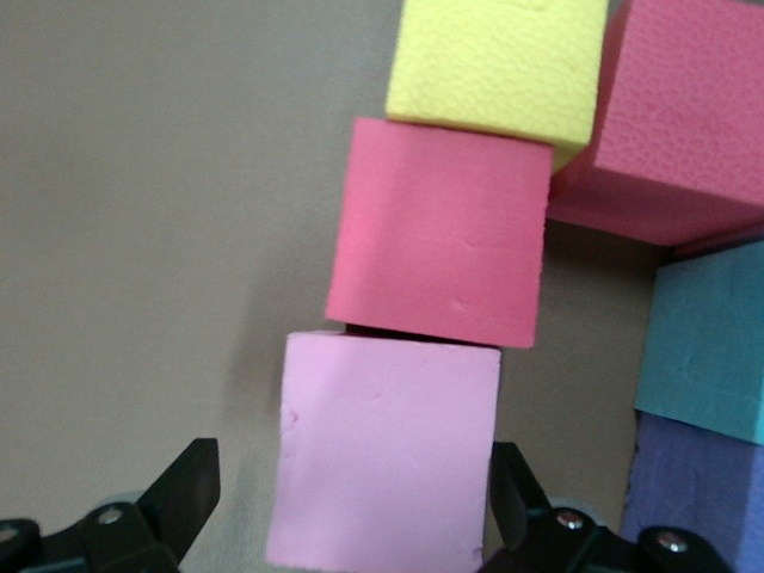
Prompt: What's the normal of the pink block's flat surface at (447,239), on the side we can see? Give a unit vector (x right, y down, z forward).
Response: x=-0.01, y=-0.07, z=-1.00

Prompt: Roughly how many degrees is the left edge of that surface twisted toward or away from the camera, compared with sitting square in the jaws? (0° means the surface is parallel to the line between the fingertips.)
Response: 0 degrees

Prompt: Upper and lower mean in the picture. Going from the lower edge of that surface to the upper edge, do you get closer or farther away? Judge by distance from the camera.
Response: farther away

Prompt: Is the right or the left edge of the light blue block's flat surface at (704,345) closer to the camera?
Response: right

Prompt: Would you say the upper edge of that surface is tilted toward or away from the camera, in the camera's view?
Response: away

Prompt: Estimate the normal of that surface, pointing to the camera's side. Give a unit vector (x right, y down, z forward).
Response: x=-0.98, y=-0.20, z=-0.01

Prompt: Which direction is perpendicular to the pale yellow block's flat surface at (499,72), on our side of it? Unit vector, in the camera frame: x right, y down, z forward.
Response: x=-0.01, y=-0.06, z=-1.00

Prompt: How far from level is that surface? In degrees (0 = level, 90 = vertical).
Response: 2 degrees

